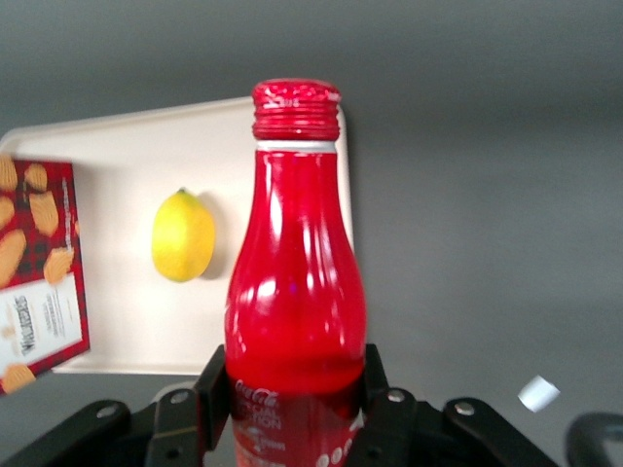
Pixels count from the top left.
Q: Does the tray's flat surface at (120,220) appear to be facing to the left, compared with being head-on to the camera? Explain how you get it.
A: Normal (right, down, forward): x=-0.21, y=0.07, z=-0.98
Result: yes
